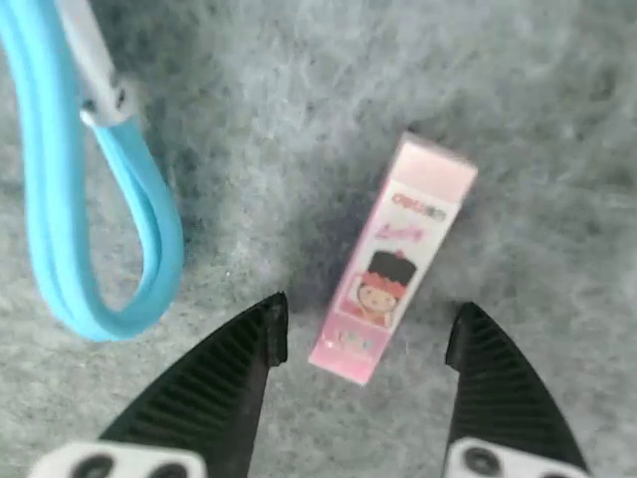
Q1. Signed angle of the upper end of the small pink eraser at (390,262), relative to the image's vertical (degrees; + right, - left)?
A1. 26

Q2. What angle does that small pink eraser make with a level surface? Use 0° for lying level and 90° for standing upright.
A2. 2°

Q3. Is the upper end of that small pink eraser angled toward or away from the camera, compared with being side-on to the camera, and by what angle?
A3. Toward by 24°

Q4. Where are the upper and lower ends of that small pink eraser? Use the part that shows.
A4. (446,149) and (334,375)

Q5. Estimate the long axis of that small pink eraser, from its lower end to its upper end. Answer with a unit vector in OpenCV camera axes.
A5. [0.35, -0.85, -0.39]

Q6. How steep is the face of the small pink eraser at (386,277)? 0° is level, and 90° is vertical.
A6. 4°

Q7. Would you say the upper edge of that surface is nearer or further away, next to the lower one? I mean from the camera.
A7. Nearer

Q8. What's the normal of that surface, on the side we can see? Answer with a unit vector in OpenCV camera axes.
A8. [-0.11, 0.38, -0.92]

